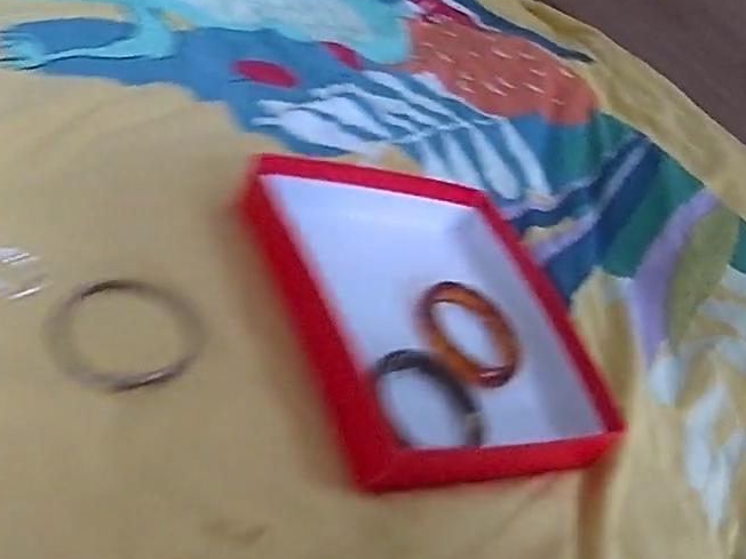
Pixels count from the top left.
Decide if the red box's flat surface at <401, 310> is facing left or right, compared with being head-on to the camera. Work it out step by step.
Normal (right, down, forward): (0.44, -0.71, -0.54)
Result: Right
